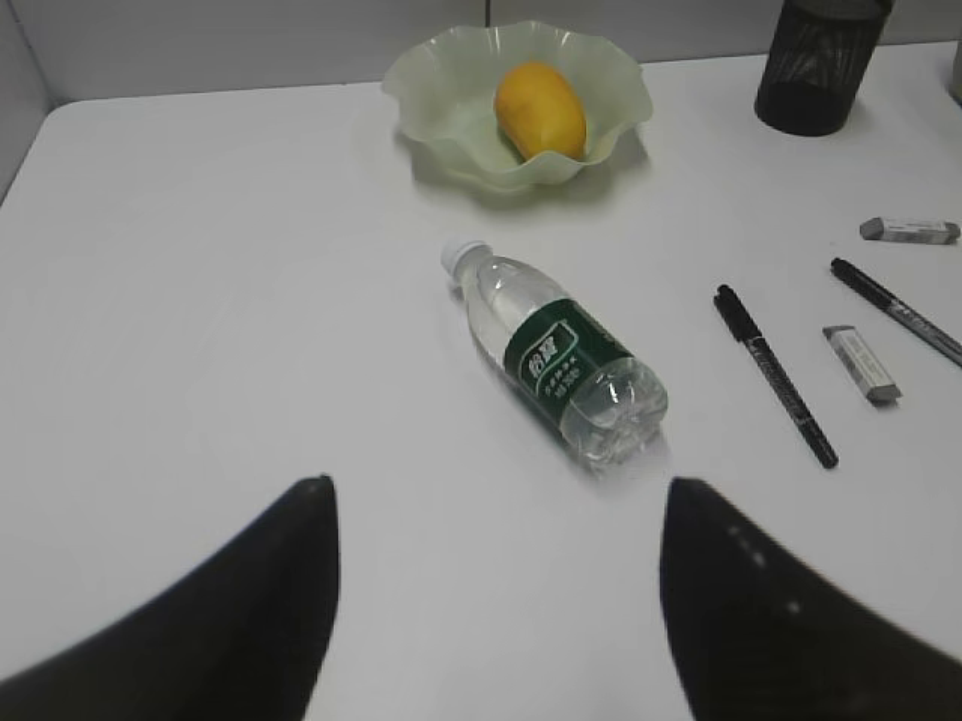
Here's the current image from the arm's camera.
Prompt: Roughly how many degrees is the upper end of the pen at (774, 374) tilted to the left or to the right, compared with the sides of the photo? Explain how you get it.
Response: Ends: upper (718, 287); lower (834, 466)
Result: left by 33°

